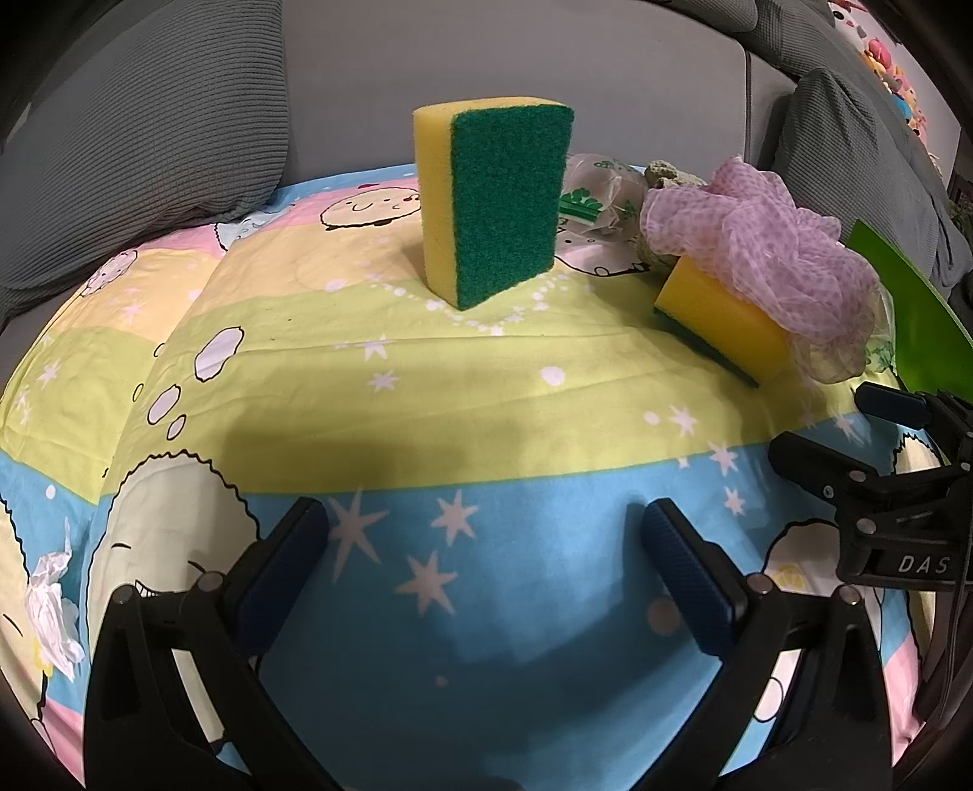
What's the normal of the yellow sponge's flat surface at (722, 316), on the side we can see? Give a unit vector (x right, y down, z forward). x=-0.66, y=0.61, z=-0.42
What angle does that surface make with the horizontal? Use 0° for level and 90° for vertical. 86 degrees.
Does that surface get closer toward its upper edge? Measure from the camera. Yep.
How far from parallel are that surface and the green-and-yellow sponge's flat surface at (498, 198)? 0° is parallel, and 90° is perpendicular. 79 degrees.
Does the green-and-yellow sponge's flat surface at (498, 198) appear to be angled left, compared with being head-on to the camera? Nope.
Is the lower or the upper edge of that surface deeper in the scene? The lower edge.
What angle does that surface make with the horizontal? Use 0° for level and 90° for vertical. 89 degrees.
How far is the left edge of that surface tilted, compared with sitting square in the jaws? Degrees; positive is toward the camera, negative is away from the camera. 37
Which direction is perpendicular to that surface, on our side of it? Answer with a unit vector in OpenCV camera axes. x=0.61, y=0.61, z=-0.51
